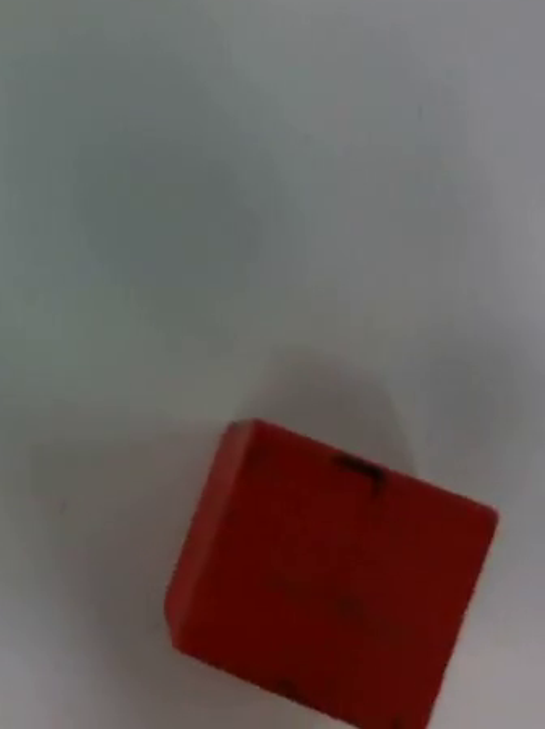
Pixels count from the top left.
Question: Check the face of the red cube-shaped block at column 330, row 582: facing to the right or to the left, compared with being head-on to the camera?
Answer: right

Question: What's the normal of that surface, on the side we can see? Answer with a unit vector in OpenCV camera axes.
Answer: [0.10, -0.12, -0.99]

